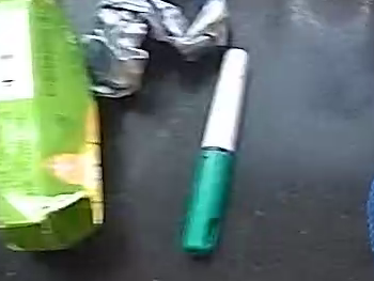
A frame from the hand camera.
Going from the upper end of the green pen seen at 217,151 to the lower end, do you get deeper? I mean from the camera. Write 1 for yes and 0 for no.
0

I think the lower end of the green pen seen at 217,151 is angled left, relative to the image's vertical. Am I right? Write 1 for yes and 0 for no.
1

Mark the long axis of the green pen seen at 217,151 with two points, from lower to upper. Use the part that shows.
194,254 and 238,48

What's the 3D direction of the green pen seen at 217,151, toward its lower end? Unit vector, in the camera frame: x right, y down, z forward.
[-0.21, 0.91, -0.35]

